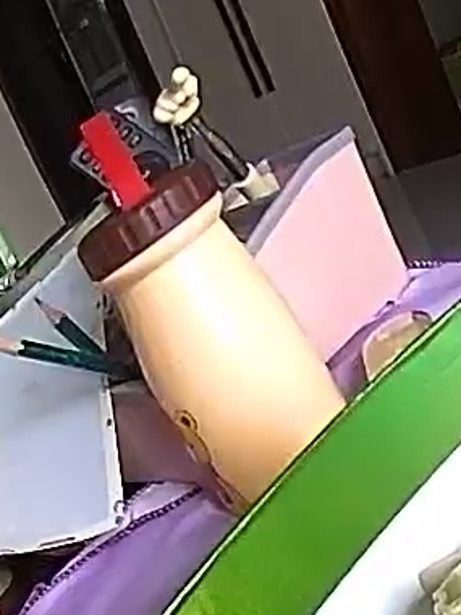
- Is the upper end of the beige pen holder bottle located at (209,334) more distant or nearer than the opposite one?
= Nearer.
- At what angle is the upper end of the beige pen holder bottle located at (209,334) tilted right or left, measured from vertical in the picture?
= 32 deg left.
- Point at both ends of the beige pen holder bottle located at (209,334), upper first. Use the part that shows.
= (129,201) and (297,466)
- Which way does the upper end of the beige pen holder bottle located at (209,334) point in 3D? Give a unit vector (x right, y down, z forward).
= [-0.56, -0.81, -0.16]
